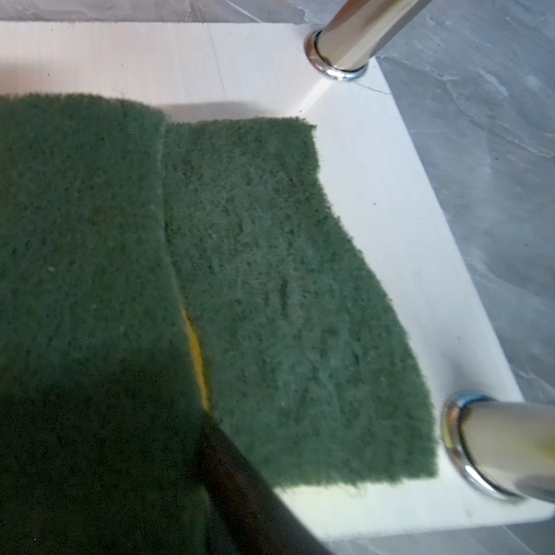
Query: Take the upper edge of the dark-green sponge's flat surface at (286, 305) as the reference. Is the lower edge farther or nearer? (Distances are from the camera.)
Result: nearer
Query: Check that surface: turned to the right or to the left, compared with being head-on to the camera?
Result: right
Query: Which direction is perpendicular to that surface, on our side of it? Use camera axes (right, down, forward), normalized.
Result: (0.52, -0.24, -0.82)
